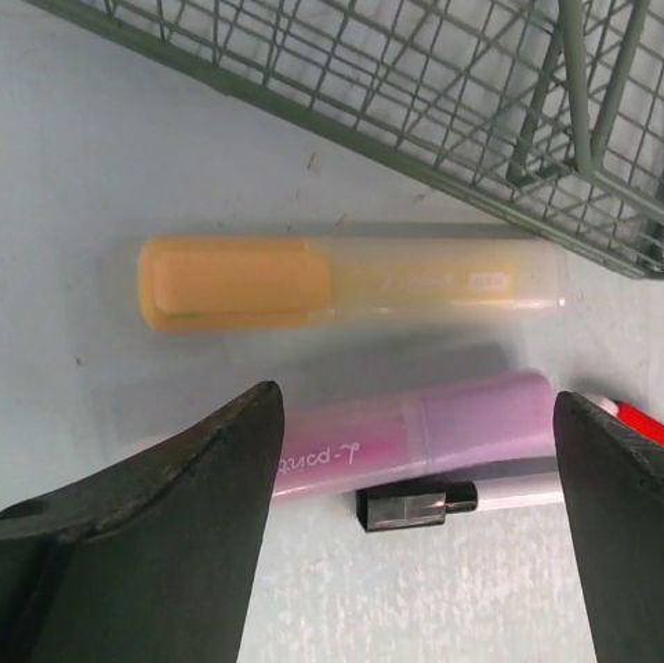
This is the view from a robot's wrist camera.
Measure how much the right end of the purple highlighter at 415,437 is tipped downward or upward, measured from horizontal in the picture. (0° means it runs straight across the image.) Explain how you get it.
Ends: right 557,406; left 269,468
Result: upward by 12 degrees

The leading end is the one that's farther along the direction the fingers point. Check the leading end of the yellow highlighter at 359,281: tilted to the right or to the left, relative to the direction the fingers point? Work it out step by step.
Ends: right 565,277; left 138,286
Axis, left to right (right, down, forward): [0.97, -0.05, 0.23]
Fingers: [0.09, -0.77, 0.63]
Result: to the right

